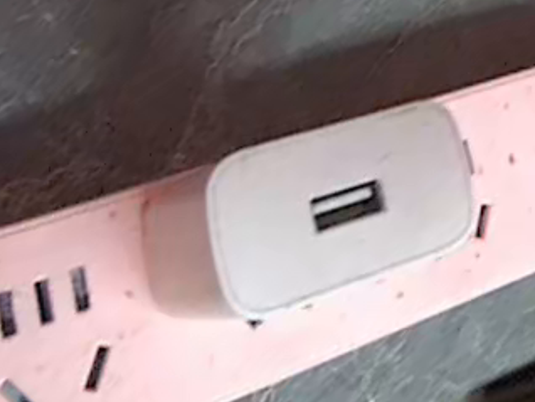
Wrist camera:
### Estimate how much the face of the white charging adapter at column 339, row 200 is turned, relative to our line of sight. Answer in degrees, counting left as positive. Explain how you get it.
Normal (right, down, forward): (0.25, -0.05, -0.97)
Result: -18

